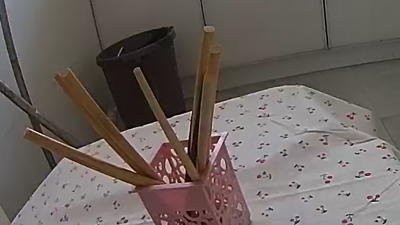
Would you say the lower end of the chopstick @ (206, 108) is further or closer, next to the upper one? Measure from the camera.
further
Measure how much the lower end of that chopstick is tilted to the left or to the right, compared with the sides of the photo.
6 degrees left
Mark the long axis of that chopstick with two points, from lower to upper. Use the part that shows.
(201, 172) and (215, 45)
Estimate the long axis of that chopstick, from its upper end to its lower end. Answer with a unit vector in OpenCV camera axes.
[-0.06, 0.72, 0.69]
